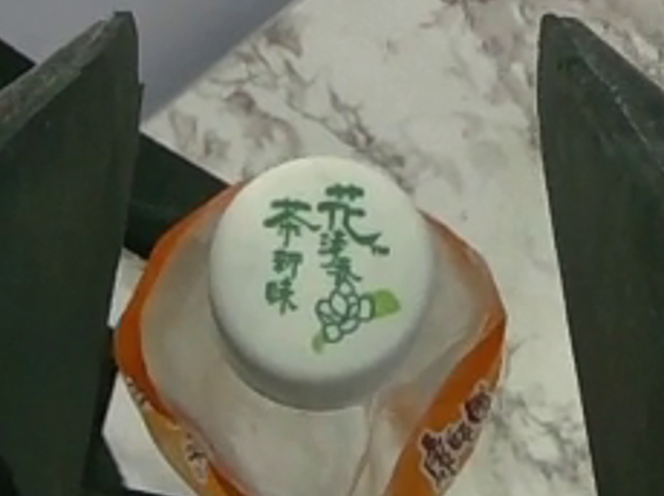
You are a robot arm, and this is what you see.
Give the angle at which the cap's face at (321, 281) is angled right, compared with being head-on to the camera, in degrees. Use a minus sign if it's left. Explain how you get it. Normal (right, down, forward): (-0.08, -0.24, -0.97)
Result: -5
